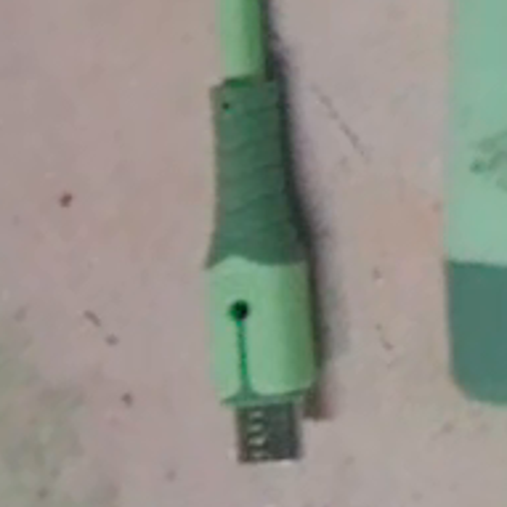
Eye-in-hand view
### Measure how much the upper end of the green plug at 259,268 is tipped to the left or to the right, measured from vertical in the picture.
5 degrees left

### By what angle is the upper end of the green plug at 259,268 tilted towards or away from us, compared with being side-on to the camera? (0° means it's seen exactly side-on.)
6 degrees towards

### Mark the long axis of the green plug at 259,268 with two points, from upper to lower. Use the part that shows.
244,77 and 275,463

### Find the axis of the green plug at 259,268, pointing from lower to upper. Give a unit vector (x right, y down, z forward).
x=-0.12, y=-0.99, z=-0.09

